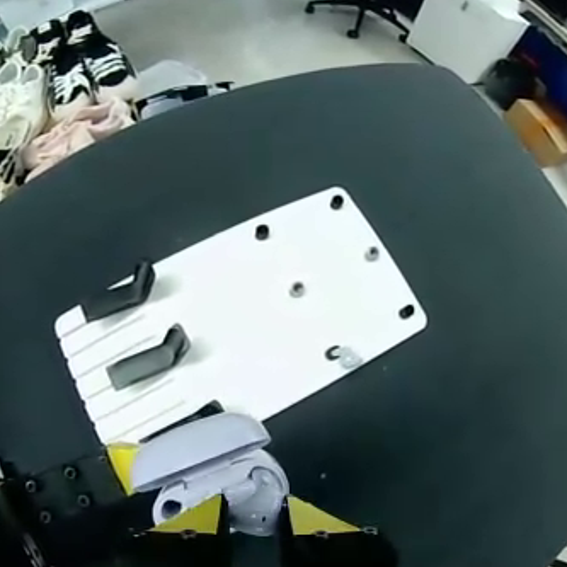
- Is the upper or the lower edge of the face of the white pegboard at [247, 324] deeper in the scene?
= the upper edge
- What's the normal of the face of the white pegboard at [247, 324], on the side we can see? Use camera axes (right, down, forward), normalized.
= [0.13, -0.35, -0.93]
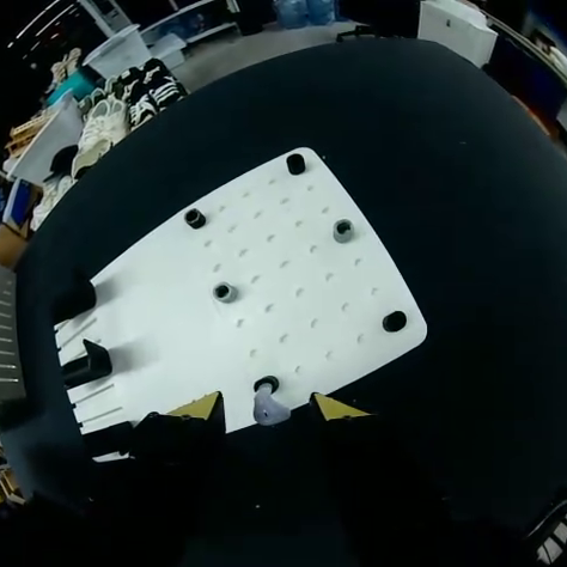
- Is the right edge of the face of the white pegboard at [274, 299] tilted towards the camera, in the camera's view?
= yes
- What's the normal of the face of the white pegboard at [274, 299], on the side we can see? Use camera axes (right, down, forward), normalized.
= [-0.16, -0.22, -0.96]
